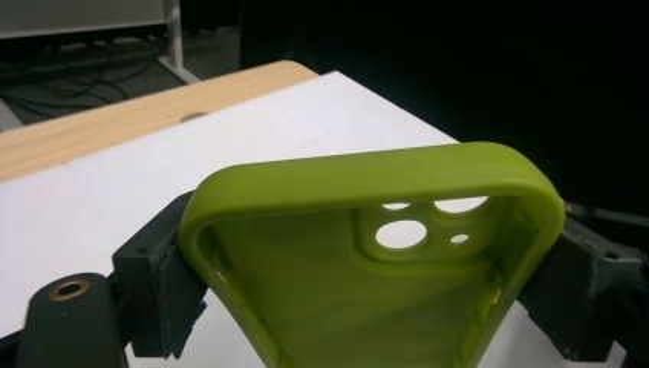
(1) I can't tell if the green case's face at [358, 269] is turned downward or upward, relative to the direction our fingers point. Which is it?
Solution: Downward.
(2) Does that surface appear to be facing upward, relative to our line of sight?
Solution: No.
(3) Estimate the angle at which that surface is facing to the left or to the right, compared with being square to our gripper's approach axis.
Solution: 0 deg.
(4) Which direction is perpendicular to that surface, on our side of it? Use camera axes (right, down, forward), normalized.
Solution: x=0.00, y=0.62, z=-0.78
